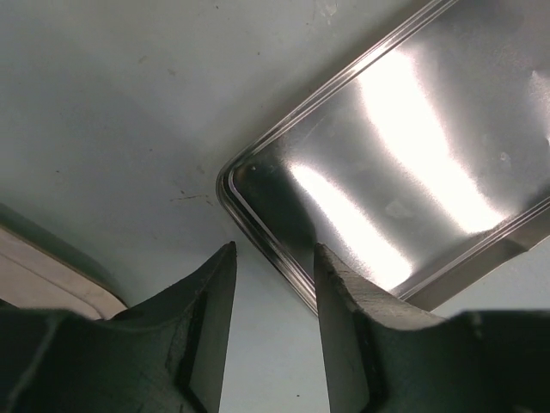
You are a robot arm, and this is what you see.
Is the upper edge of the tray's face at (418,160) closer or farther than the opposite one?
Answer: Closer.
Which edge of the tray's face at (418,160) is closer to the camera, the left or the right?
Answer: Left.
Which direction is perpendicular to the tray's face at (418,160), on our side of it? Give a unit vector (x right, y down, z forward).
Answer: [0.12, 0.36, -0.92]
